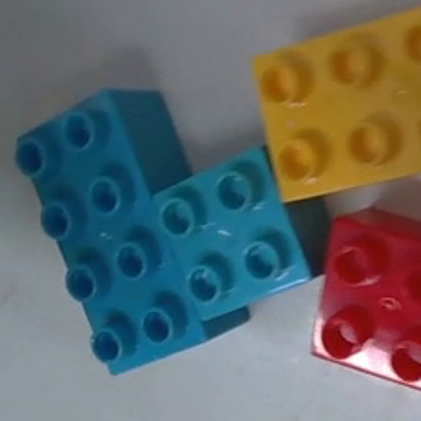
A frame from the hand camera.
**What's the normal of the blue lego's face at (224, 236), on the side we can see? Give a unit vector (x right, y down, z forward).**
(-0.57, 0.13, -0.81)

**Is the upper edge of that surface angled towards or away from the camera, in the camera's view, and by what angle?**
towards by 11 deg

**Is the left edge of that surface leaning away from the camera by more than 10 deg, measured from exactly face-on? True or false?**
true

